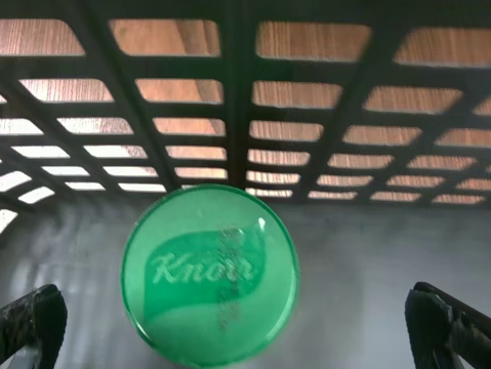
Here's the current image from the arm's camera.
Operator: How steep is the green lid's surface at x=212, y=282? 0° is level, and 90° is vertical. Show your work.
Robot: Normal (right, down, forward): (-0.03, -0.26, -0.96)
Up: (0.01, -0.23, -0.97)
Result: 3°
